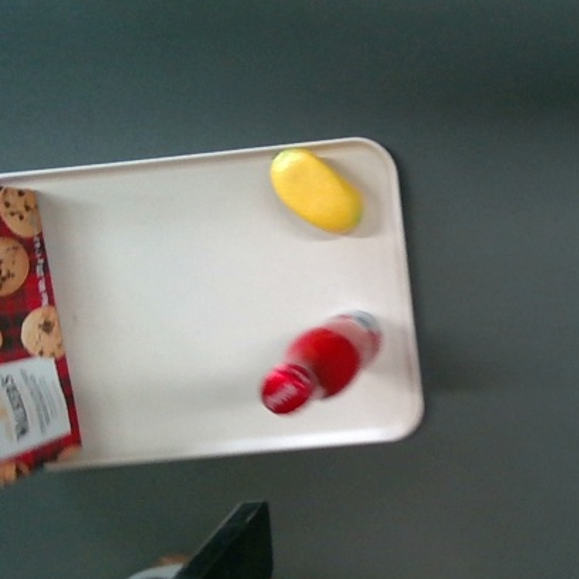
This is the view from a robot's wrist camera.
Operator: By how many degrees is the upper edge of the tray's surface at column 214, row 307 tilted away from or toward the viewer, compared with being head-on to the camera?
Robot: 6 deg toward the viewer
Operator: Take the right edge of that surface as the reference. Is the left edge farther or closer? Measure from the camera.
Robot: farther
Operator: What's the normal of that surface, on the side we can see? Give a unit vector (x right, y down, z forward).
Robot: (-0.30, 0.07, -0.95)
